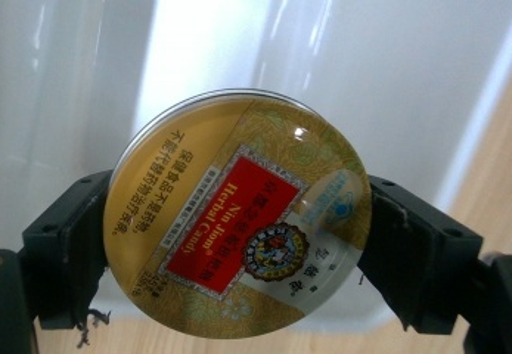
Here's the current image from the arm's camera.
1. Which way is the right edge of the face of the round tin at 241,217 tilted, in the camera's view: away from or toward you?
Away
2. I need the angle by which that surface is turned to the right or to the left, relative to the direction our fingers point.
Right by 2 deg
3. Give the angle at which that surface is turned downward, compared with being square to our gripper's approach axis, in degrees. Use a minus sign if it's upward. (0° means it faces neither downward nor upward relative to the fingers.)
0
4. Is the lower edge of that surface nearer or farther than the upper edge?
Farther
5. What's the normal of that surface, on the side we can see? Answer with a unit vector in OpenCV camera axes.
(0.20, 0.31, -0.93)
